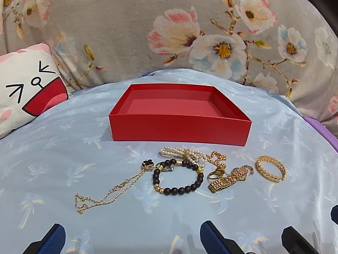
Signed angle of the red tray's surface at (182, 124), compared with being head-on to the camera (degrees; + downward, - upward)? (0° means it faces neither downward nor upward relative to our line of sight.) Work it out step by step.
Normal (right, down, forward): (0.04, 0.44, -0.90)
Result: 25

